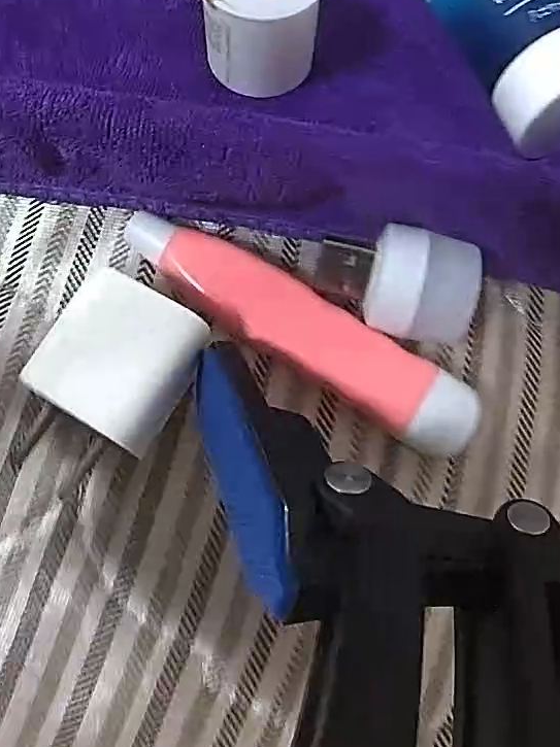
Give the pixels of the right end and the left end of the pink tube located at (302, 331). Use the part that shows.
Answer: (470, 439) and (131, 223)
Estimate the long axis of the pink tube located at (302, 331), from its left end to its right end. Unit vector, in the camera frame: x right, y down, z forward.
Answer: (0.83, 0.55, -0.04)
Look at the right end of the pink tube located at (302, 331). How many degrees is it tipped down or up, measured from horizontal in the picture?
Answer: down by 32°
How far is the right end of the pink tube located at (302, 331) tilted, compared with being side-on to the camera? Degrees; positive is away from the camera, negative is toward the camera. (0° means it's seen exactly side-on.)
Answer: -3
